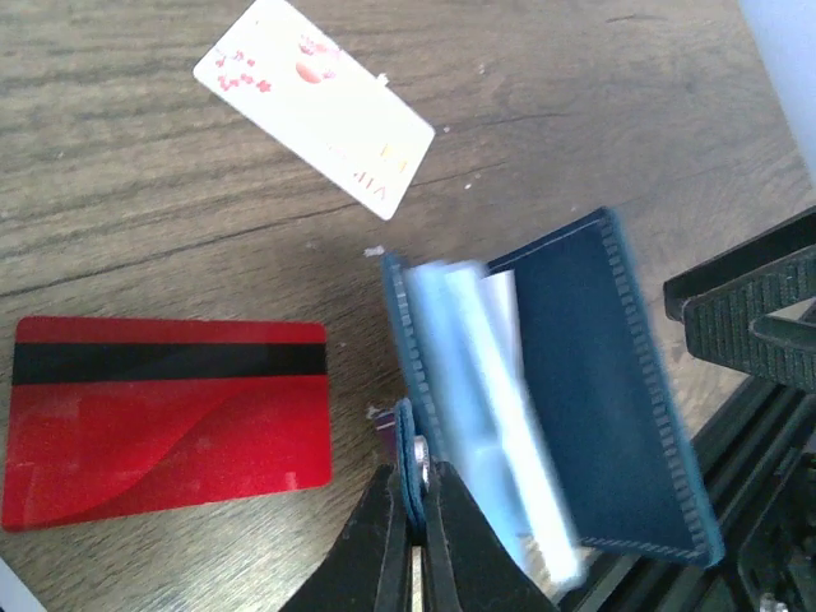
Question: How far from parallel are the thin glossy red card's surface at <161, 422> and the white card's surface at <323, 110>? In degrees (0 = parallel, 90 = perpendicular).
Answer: 0°.

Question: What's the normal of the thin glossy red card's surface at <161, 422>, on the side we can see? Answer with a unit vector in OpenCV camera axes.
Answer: x=0.51, y=-0.21, z=-0.83

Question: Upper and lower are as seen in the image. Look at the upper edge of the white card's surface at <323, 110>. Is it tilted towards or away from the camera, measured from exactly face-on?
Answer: Away from the camera.

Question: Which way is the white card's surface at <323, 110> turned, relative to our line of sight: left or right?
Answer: Right.

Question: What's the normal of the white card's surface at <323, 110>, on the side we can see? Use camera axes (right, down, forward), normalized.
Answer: x=0.51, y=-0.22, z=-0.83

